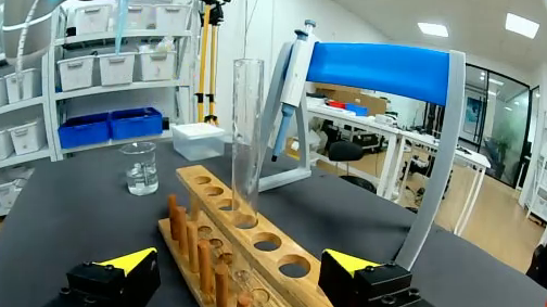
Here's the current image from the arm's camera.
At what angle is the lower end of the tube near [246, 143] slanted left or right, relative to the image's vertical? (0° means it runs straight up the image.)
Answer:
left by 2 deg
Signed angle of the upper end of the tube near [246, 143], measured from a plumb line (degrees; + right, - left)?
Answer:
-1
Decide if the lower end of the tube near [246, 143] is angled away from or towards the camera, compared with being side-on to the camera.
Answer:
away from the camera
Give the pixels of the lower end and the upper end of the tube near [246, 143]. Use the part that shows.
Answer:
[244, 228] and [248, 59]
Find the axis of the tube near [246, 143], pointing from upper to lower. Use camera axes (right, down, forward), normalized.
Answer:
x=-0.07, y=0.94, z=0.34
